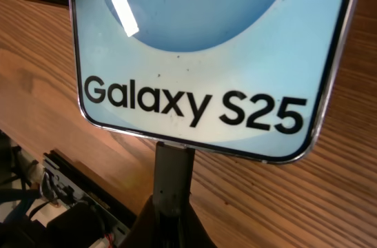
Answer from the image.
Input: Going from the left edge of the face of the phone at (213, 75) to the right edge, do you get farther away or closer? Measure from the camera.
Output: Closer.
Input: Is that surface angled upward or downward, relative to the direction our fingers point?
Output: Up.
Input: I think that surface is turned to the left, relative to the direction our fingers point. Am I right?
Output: Yep.
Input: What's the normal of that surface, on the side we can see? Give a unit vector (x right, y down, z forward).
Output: (-0.27, 0.25, -0.93)
